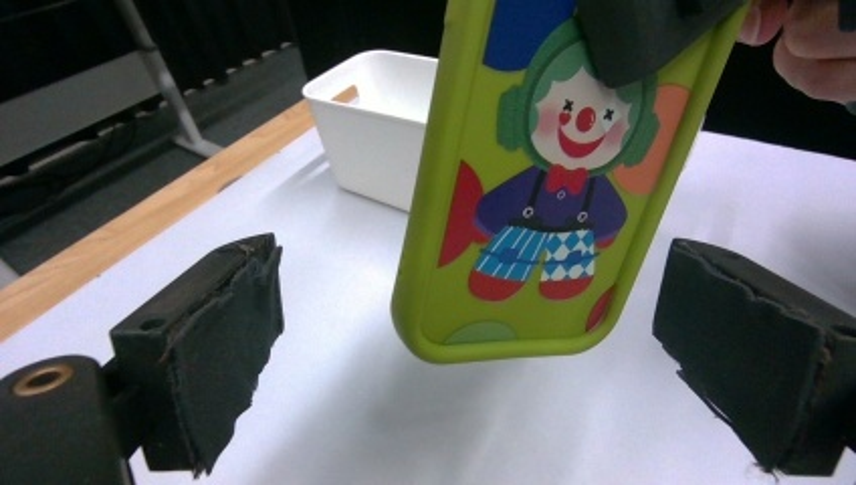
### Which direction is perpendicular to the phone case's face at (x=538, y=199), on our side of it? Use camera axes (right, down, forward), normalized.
[0.32, 0.42, -0.85]

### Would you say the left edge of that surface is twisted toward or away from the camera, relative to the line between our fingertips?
toward

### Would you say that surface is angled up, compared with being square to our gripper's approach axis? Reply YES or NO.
NO

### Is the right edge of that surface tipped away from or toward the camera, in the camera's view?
away

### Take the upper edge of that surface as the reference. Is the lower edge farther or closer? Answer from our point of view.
farther

